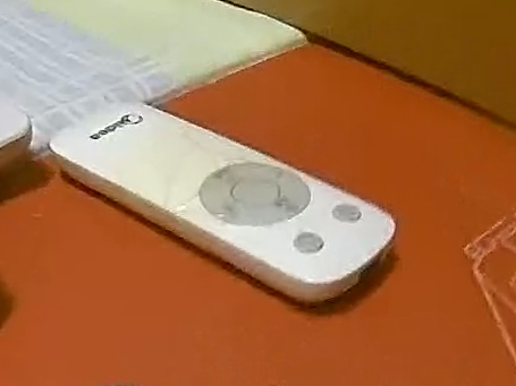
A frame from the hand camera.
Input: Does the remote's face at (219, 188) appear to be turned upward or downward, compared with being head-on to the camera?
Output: up
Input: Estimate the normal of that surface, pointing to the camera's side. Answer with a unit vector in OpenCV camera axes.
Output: [0.00, -0.81, -0.59]
